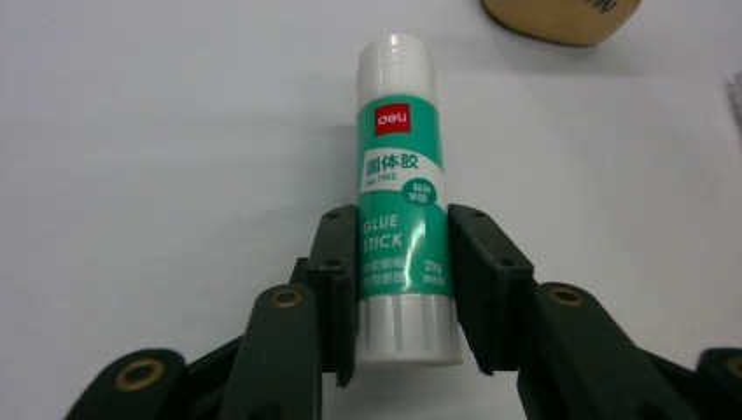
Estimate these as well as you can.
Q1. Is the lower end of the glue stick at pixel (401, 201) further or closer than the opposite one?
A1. closer

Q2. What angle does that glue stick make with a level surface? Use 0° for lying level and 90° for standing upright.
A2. 7 degrees

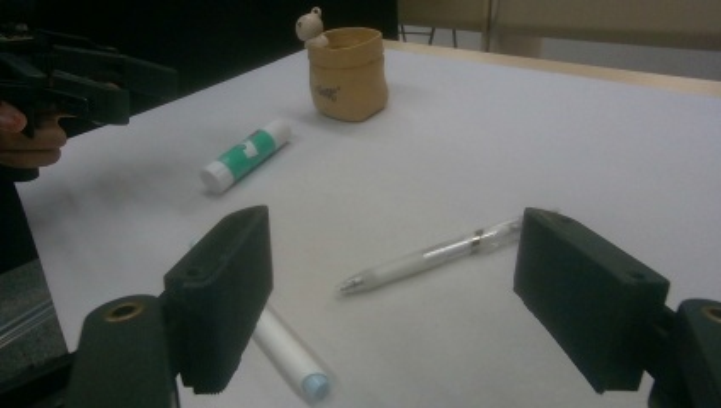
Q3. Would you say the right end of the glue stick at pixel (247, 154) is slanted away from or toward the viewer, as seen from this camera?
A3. away from the viewer

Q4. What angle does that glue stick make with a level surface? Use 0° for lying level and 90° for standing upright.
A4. 1 degree

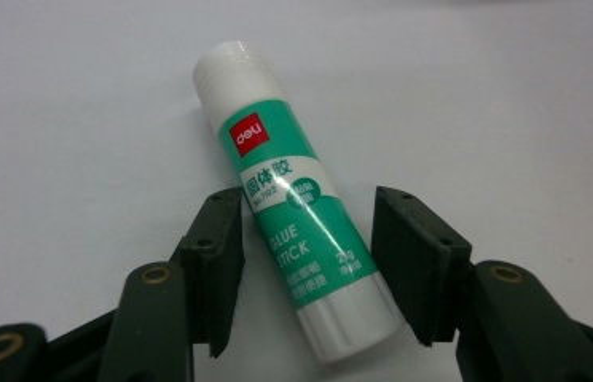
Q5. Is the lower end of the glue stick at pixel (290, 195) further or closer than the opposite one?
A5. closer

